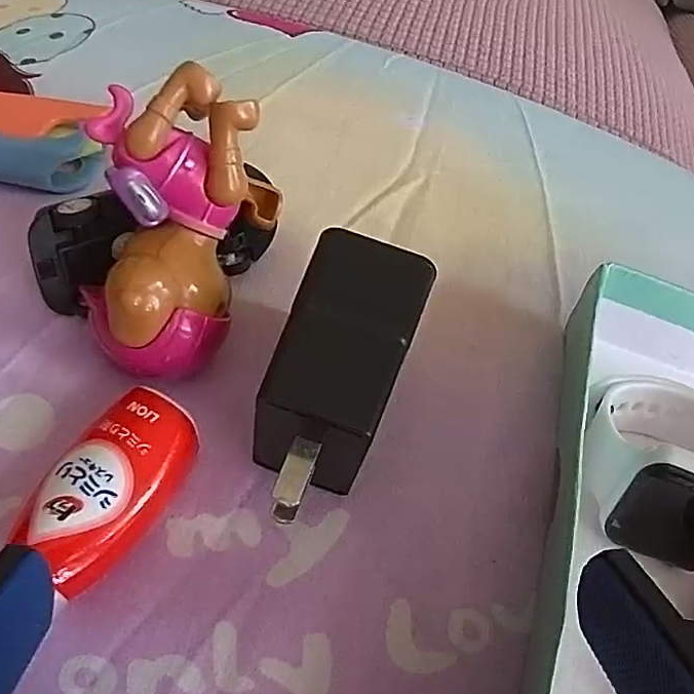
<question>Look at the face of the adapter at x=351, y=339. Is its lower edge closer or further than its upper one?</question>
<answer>Closer.</answer>
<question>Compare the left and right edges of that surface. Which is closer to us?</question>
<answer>Left.</answer>
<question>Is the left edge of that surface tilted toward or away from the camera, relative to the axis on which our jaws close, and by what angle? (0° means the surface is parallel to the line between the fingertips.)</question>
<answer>Toward by 5 degrees.</answer>
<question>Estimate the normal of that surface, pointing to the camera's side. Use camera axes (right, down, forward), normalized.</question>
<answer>x=0.15, y=-0.49, z=-0.86</answer>
